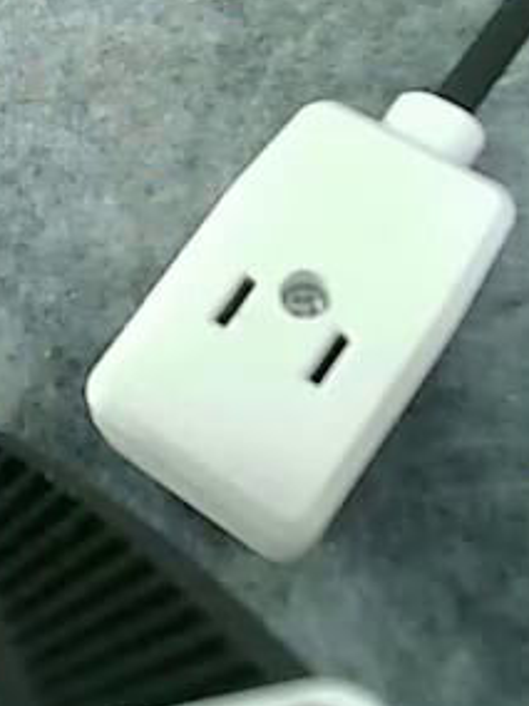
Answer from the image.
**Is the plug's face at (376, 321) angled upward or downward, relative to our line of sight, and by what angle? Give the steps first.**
Normal (right, down, forward): [0.03, -0.20, -0.98]
Result: Up by 13 deg.

